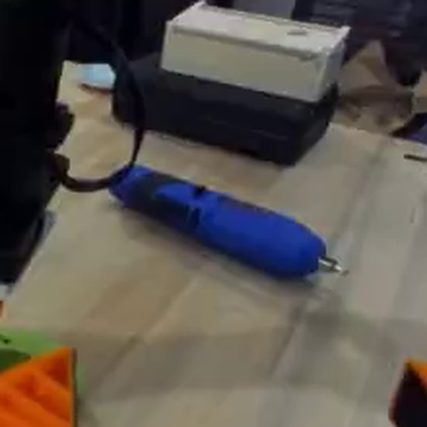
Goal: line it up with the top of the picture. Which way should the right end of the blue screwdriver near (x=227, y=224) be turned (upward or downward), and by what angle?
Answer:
turn it up by 23°
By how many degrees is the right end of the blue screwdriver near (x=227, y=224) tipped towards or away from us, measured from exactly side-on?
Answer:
towards by 27°
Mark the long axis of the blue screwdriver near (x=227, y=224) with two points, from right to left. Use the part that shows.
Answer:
(x=343, y=272) and (x=116, y=177)
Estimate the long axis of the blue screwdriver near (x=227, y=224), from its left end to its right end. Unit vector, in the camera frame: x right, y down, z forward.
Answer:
[0.81, 0.35, -0.46]
